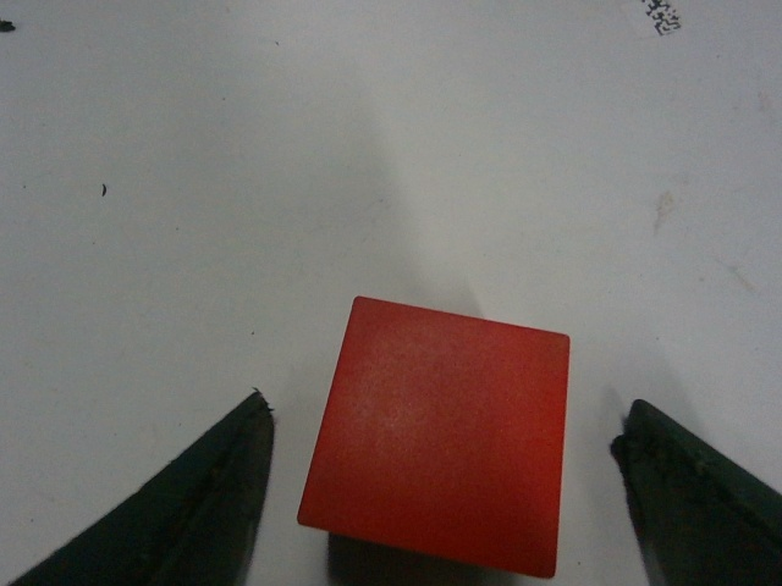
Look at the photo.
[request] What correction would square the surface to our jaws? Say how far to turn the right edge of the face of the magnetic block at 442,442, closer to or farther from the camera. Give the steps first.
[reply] Normal (right, down, forward): [-0.04, -0.43, -0.90]
Line between the fingertips: [1.00, 0.01, -0.03]
Result: turn it farther from the camera by 1 degree
